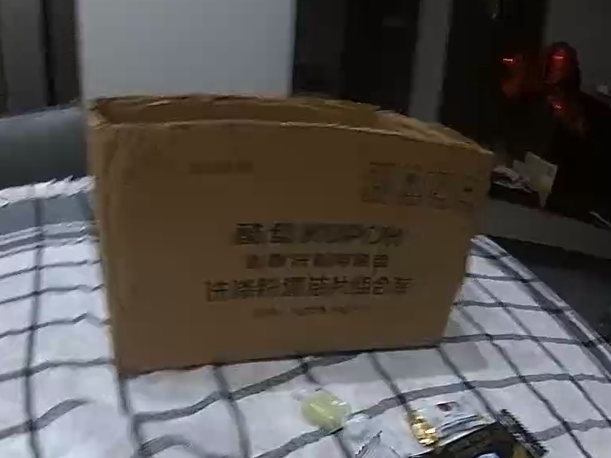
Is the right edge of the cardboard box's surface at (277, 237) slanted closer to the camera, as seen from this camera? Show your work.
Normal (right, down, forward): x=0.36, y=0.39, z=-0.85
Result: no
